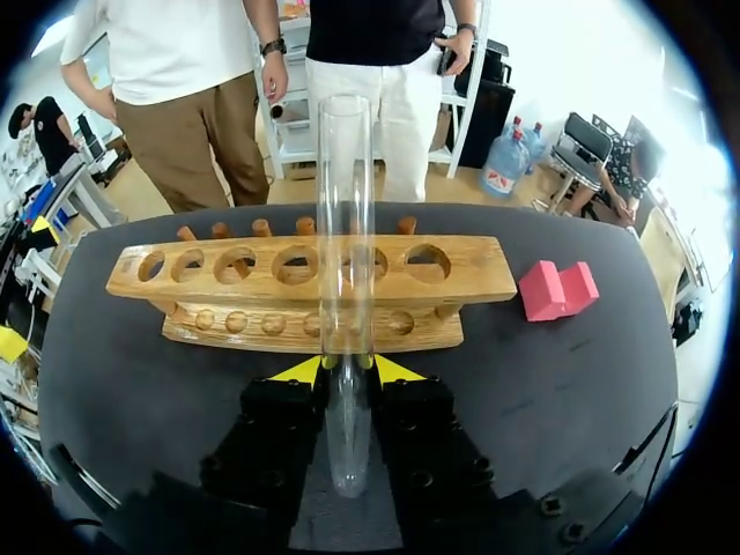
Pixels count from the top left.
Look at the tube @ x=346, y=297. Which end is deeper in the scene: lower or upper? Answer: The lower end
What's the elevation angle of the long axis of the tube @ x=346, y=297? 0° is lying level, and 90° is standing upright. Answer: 35 degrees
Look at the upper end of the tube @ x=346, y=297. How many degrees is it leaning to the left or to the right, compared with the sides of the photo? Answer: 0 degrees
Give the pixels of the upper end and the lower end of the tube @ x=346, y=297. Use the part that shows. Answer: x=346, y=95 and x=350, y=497
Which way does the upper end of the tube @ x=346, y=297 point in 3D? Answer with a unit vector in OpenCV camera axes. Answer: (0.00, -1.00, -0.08)
